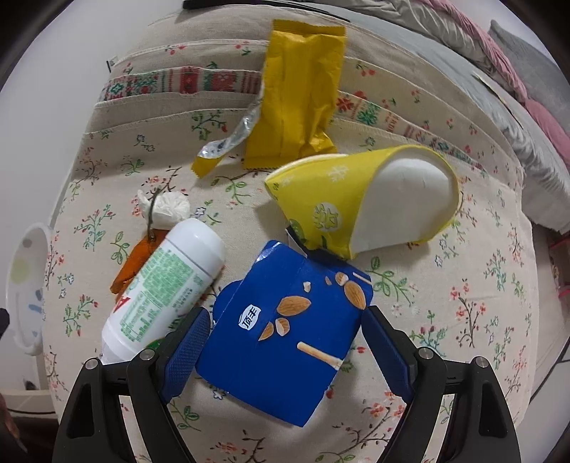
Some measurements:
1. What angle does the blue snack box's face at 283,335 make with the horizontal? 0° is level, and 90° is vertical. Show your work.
Normal (right, down, forward): (0.06, -0.41, -0.91)
Up: (0.05, -0.42, -0.91)
Result: 1°.
